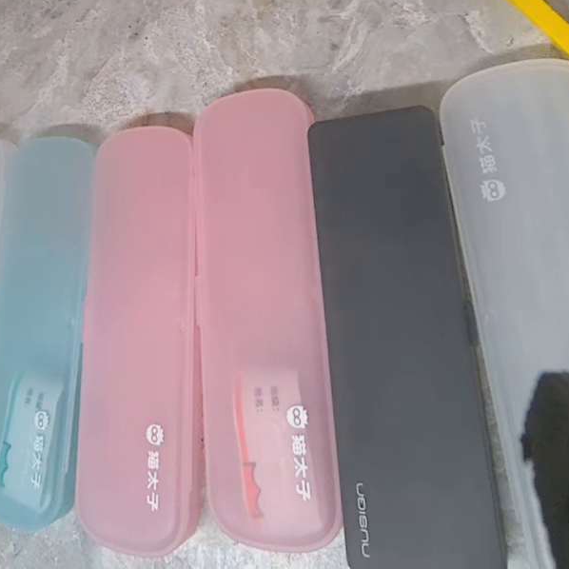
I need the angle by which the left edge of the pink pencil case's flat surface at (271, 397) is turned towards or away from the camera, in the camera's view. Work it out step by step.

Normal (right, down, forward): [-0.44, 0.01, -0.90]
Result: 28 degrees away

